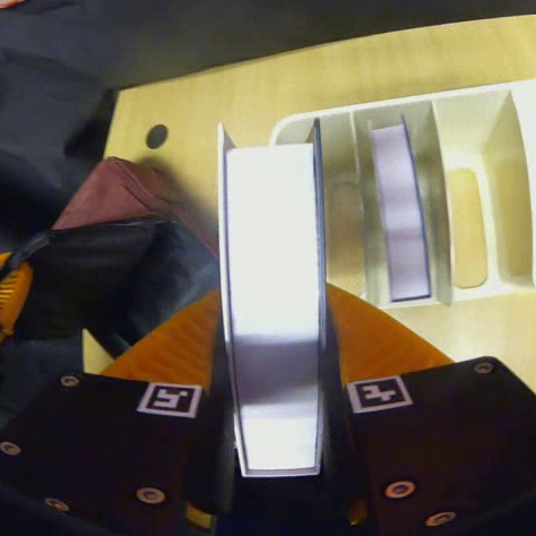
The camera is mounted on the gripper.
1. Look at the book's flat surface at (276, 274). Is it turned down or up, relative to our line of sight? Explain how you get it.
Normal (right, down, forward): x=-0.10, y=0.13, z=-0.99
Result: down
